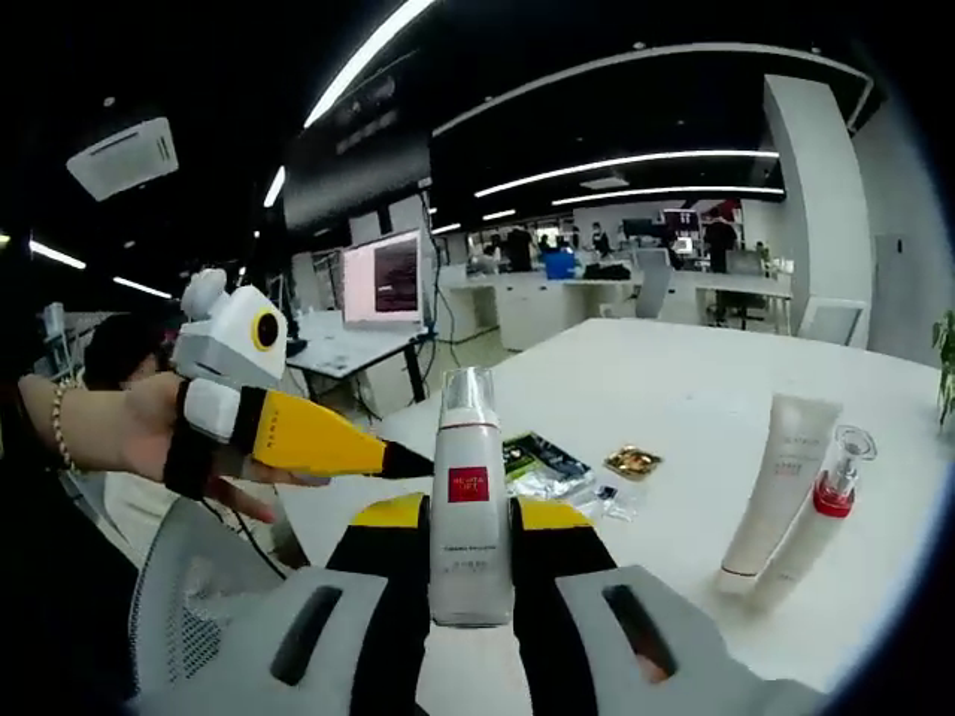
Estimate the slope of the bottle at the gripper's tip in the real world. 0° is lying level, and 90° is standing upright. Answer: 20°
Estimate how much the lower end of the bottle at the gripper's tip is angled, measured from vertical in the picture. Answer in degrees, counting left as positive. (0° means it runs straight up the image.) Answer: -1
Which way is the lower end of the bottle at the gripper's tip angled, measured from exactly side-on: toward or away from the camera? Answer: toward
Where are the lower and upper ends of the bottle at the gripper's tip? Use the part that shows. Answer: (x=471, y=627) and (x=467, y=367)
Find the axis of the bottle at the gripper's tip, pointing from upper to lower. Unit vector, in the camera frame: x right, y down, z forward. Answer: (0.03, 0.62, -0.79)
